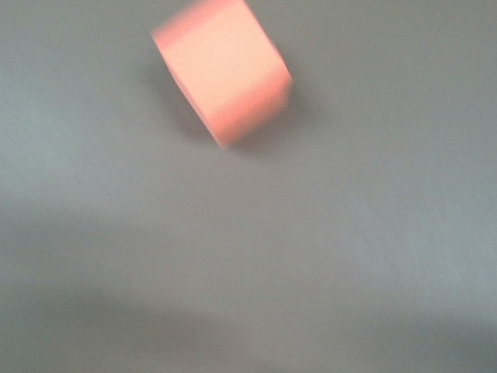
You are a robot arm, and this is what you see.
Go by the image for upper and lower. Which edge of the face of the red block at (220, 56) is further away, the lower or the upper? The upper edge.
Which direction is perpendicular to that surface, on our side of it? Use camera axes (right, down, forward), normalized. x=-0.02, y=-0.13, z=-0.99
